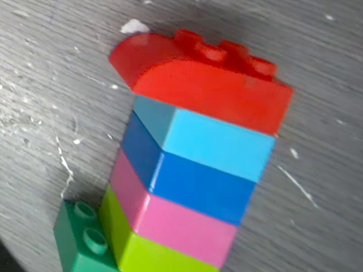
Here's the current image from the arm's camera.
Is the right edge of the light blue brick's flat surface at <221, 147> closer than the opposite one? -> No.
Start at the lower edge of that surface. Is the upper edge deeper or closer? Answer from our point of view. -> Closer.
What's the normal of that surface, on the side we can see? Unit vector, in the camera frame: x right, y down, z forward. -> (0.29, 0.47, -0.83)
